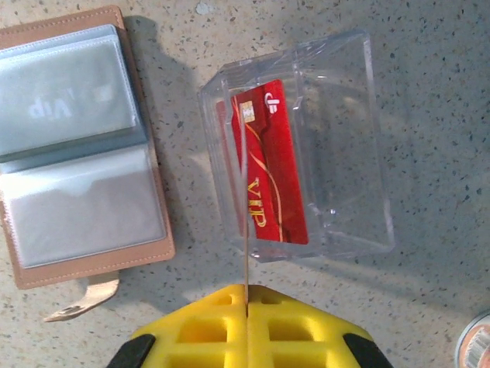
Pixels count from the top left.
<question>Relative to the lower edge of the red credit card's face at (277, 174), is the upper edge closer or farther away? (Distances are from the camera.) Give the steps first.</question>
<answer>Normal (right, down, forward): [-0.62, 0.25, -0.75]
Result: Closer.</answer>
